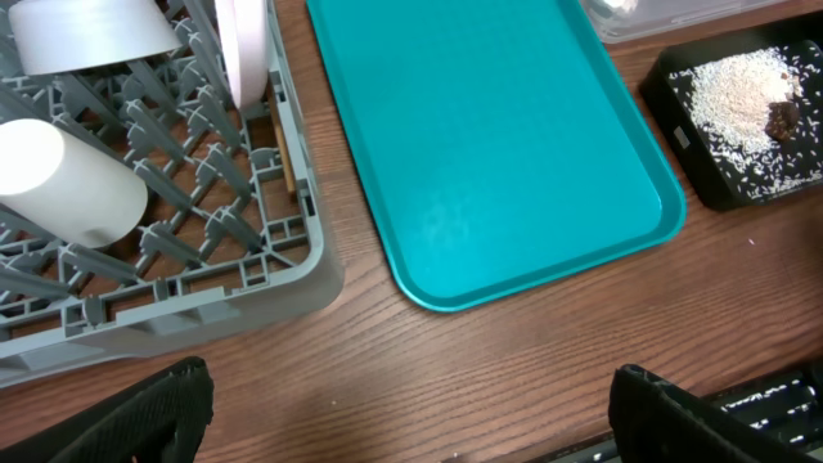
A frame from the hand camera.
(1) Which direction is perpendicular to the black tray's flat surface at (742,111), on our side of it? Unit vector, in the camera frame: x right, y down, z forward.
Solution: (0.09, -0.29, -0.95)
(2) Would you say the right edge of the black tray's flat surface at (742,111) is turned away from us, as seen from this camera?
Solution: Yes
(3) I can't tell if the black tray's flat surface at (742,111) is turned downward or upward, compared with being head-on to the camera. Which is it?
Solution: Upward
